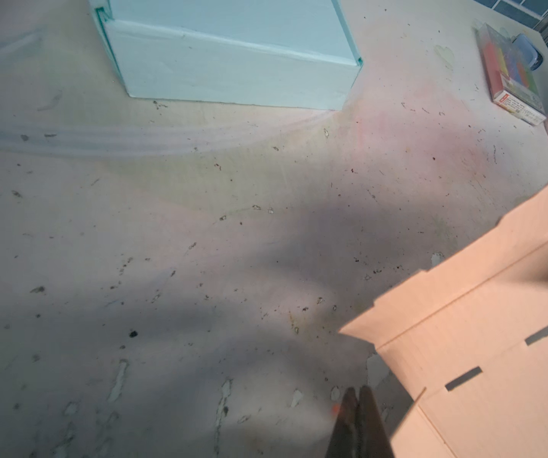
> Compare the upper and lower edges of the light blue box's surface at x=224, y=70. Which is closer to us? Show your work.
Normal (right, down, forward): [0.26, 0.89, -0.38]
Result: Upper.
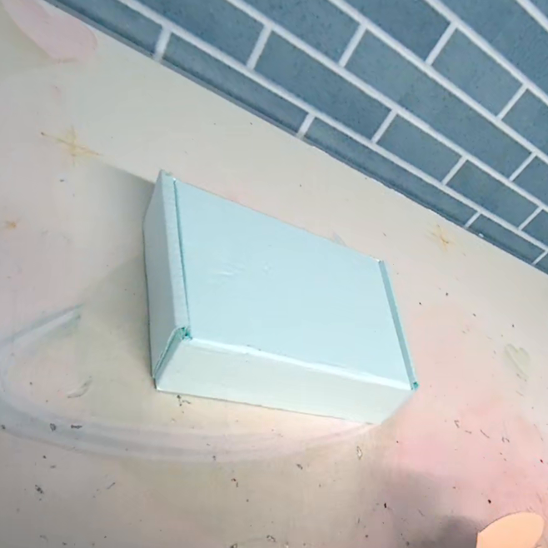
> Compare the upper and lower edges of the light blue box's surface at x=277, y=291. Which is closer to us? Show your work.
Normal (right, down, forward): [0.46, -0.63, -0.63]
Result: Lower.
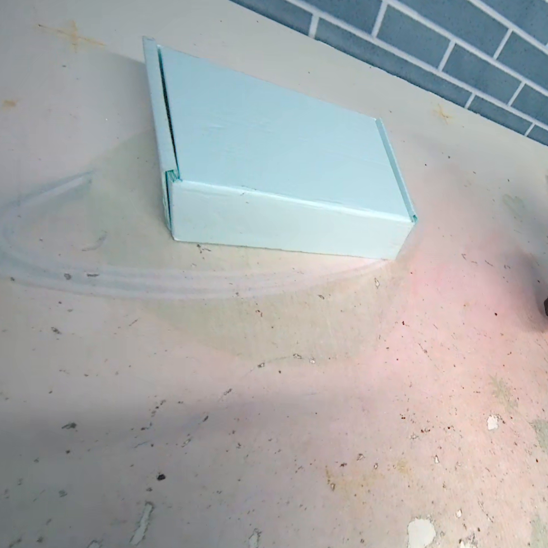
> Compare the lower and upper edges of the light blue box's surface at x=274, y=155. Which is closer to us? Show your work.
Normal (right, down, forward): [0.18, -0.60, -0.78]
Result: Lower.
